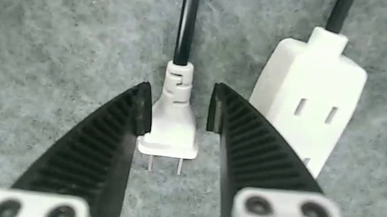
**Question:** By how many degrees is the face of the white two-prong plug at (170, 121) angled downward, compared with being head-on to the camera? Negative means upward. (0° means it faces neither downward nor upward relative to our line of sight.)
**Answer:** 32

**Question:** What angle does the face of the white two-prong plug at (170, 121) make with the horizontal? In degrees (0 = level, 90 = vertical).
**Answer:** 7°.

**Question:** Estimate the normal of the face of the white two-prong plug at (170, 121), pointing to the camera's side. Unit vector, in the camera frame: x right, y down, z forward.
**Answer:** (-0.05, 0.50, -0.87)

